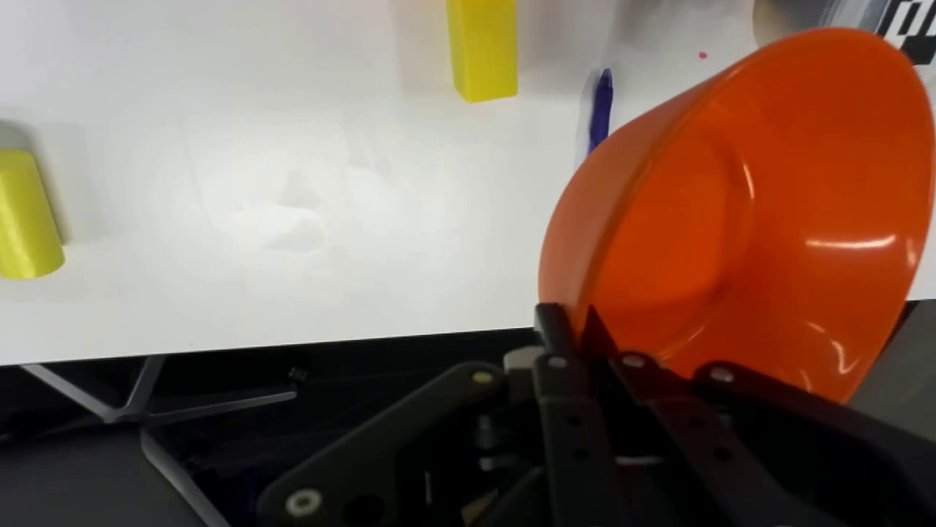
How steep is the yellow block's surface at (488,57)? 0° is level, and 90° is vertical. 5°
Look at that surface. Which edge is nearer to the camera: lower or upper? the upper edge
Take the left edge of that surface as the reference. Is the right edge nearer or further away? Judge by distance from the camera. further away
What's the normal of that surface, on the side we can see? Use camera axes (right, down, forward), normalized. (0.24, 0.63, -0.73)
